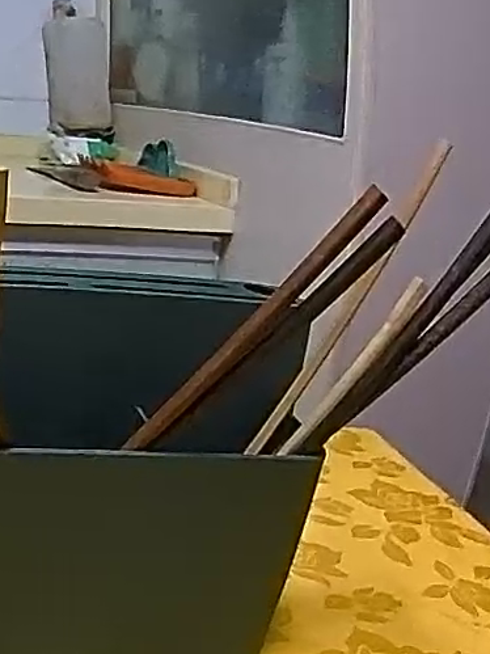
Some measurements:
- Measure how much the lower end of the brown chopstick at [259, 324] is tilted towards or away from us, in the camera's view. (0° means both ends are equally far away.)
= Away from us by 7 deg
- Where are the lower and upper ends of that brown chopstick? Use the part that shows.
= [129, 454] and [381, 191]
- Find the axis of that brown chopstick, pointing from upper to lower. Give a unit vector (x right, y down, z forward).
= (-0.70, 0.70, 0.14)
